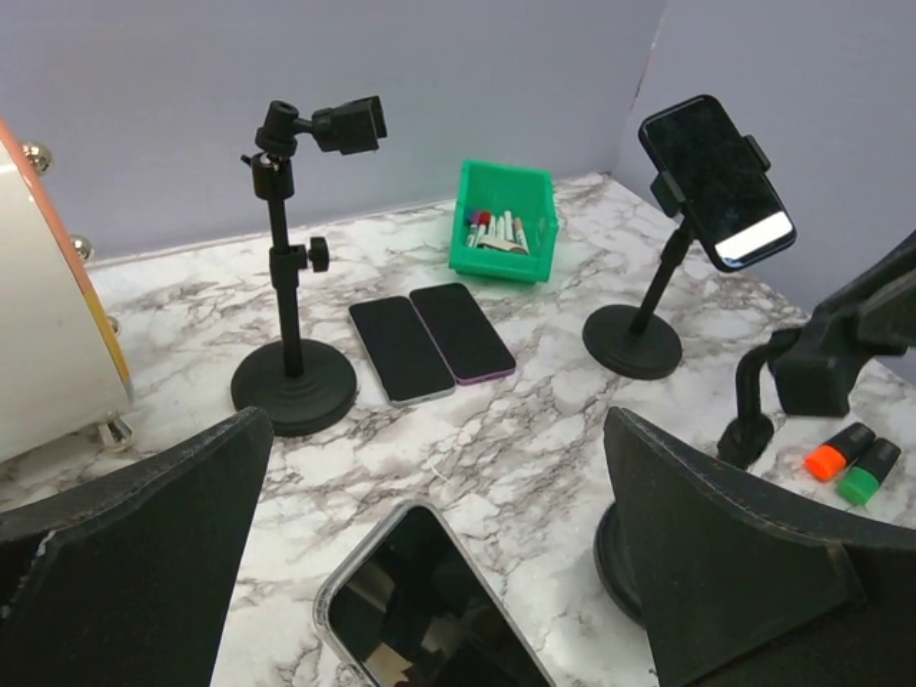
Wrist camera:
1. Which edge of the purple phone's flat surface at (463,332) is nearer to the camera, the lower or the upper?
The lower edge
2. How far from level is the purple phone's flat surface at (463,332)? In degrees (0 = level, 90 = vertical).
1 deg
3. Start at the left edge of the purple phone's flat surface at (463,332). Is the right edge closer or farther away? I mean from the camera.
Farther away
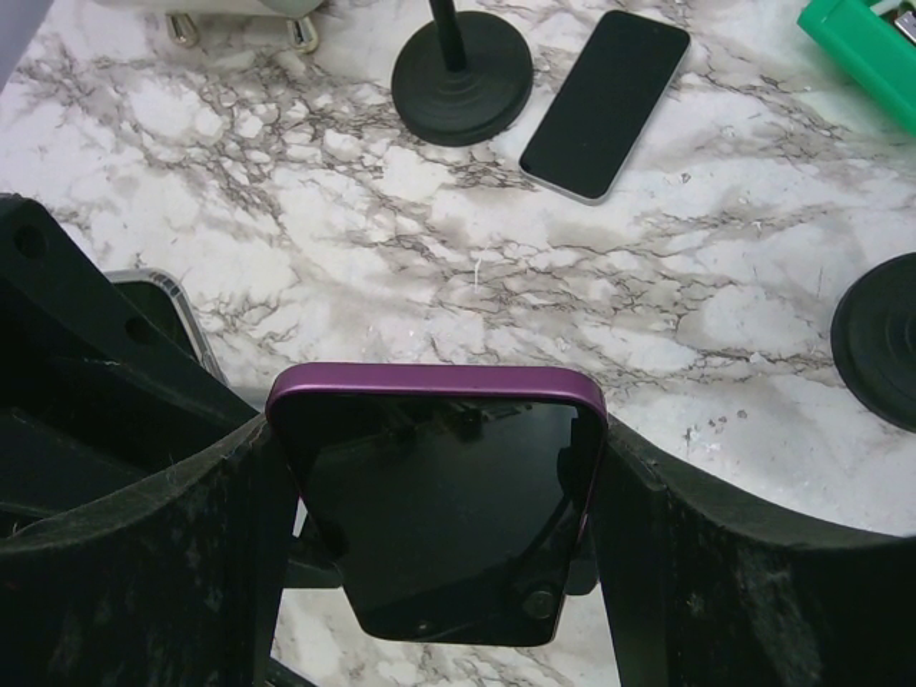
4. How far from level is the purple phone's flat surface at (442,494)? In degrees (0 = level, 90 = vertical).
51 deg
